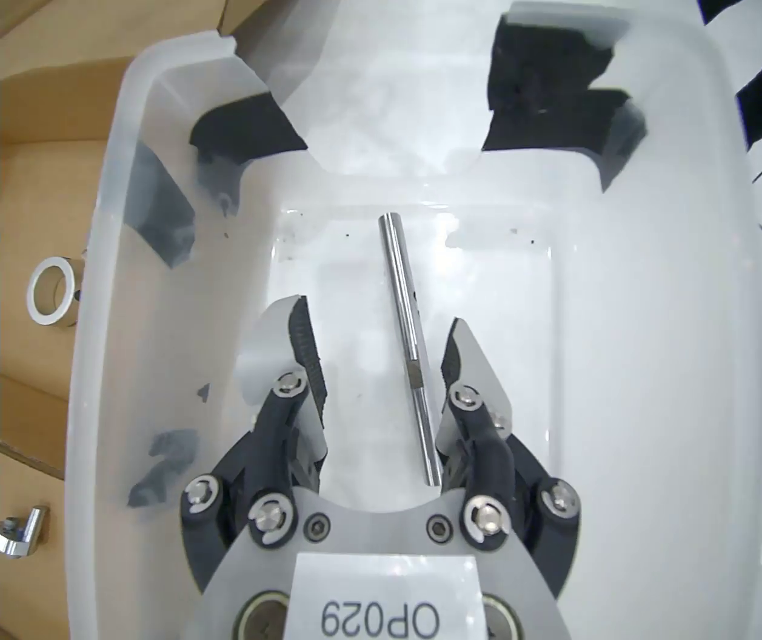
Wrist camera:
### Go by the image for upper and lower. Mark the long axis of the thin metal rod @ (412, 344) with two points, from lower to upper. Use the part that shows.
(435, 486) and (389, 212)

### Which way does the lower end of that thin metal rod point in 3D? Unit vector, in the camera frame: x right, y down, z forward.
[0.16, 0.98, -0.12]

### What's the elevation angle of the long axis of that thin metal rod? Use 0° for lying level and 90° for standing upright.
1°.

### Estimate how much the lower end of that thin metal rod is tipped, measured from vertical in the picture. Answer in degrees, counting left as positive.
-10

